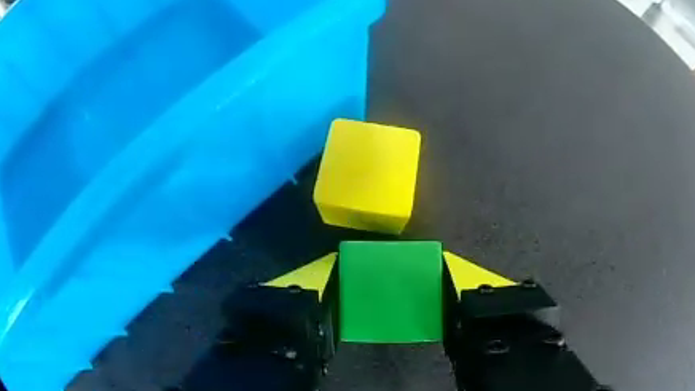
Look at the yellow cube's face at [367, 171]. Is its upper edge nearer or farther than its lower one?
farther

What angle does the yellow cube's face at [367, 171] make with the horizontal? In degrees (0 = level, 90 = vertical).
8°

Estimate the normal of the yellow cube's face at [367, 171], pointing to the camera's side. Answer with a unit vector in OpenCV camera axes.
x=-0.04, y=-0.16, z=-0.99

